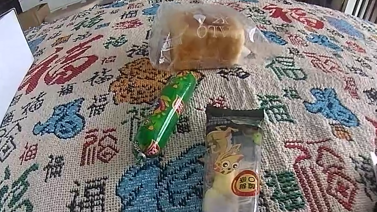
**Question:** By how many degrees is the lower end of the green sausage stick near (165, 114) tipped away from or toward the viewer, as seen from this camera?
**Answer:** 41° toward.

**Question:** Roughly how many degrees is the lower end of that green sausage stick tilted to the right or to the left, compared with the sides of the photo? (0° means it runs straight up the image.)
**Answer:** 30° left.

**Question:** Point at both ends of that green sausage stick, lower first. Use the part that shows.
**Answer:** (140, 158) and (192, 71)

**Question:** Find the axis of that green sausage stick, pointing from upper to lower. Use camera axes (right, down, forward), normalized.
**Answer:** [-0.33, 0.65, -0.69]

